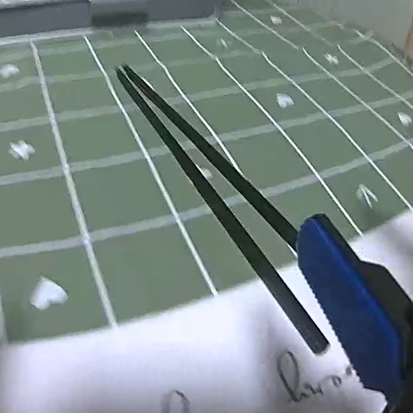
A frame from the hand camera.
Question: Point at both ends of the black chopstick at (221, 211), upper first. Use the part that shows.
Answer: (116, 69) and (323, 352)

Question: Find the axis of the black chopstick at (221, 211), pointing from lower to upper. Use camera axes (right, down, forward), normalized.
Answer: x=-0.50, y=-0.70, z=0.51

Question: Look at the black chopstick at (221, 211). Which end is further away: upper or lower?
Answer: upper

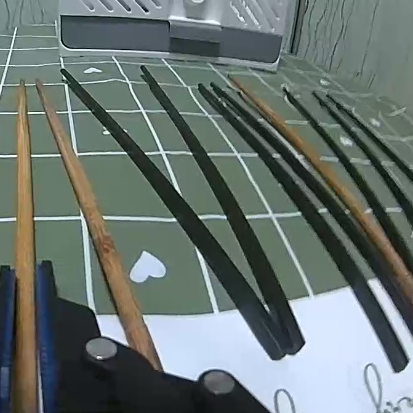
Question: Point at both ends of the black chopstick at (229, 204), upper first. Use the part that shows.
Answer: (140, 66) and (297, 352)

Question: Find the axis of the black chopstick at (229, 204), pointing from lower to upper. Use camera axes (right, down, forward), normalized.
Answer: x=-0.35, y=-0.67, z=0.65

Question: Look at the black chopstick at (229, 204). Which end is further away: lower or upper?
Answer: upper

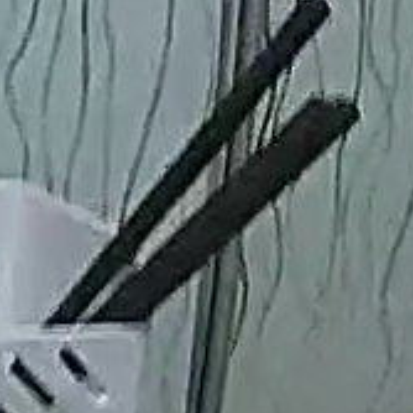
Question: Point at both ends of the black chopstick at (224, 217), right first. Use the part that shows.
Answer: (345, 100) and (101, 334)

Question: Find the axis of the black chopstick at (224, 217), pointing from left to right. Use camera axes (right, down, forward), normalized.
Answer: x=0.69, y=-0.65, z=-0.32

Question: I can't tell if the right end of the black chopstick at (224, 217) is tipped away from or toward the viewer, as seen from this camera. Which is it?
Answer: toward

